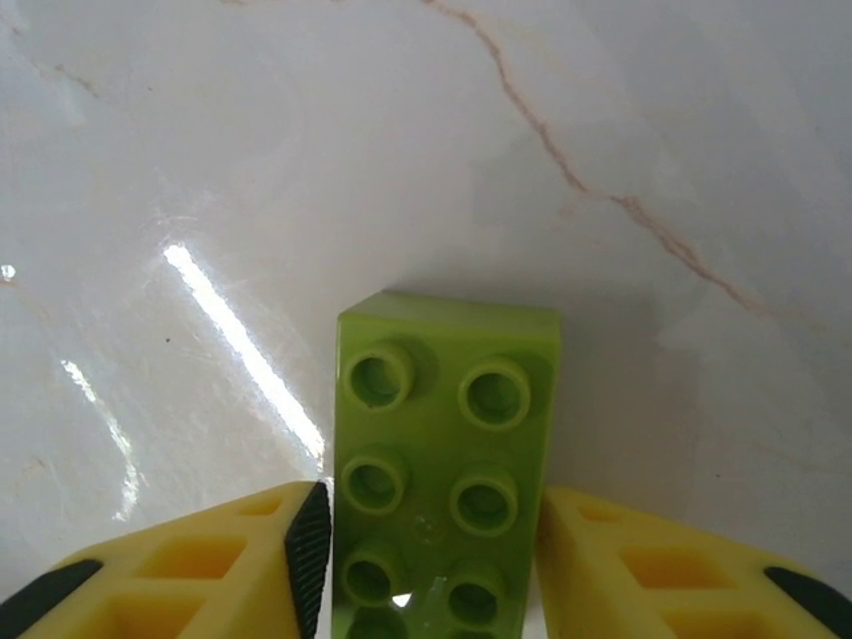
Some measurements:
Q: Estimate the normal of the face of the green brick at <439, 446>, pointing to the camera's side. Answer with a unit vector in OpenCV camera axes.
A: [-0.17, 0.22, -0.96]
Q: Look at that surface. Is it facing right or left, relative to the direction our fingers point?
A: left
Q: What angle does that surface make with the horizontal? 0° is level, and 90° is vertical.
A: 3 degrees
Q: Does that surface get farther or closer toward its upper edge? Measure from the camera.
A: closer
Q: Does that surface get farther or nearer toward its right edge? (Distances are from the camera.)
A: nearer
